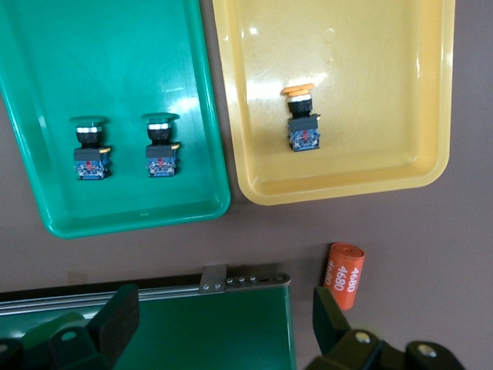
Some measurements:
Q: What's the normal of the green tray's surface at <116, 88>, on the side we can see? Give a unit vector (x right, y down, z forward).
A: (-0.01, 0.22, -0.97)
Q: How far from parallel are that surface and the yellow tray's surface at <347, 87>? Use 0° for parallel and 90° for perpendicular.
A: 1 deg
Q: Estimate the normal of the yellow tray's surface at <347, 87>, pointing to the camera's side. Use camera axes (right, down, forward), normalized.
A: (-0.01, 0.25, -0.97)
